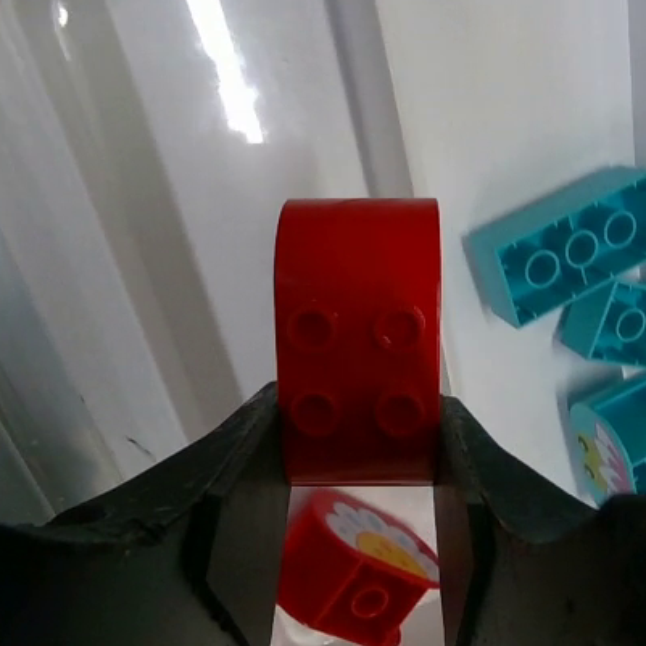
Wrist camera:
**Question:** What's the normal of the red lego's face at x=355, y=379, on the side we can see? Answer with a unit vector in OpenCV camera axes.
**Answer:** x=-0.11, y=0.22, z=-0.97

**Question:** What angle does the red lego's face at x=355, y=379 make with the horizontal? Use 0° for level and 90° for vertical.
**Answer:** 20°

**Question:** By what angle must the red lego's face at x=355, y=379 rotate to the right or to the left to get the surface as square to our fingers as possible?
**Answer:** turn it right by 1°

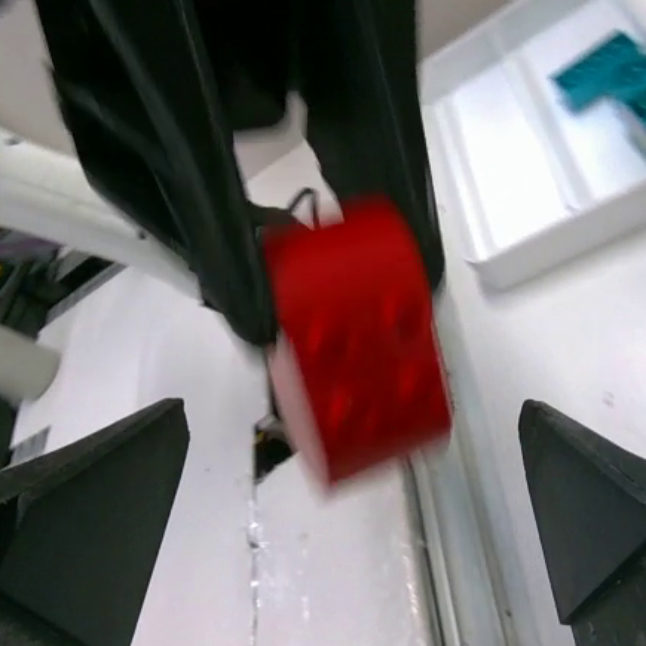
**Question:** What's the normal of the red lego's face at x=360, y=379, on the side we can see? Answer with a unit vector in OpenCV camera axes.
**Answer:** x=0.18, y=0.14, z=-0.97

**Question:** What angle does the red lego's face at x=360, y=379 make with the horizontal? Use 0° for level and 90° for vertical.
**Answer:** 63°

